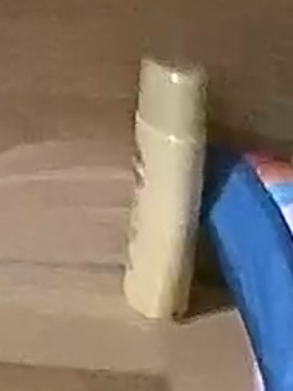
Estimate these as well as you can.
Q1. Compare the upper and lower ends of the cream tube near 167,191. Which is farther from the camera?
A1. lower

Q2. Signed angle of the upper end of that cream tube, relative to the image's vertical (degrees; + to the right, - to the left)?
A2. 4

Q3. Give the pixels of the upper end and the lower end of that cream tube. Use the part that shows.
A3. 173,62 and 155,321

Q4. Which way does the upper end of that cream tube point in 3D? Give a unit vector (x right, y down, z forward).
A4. x=0.09, y=-0.91, z=-0.40

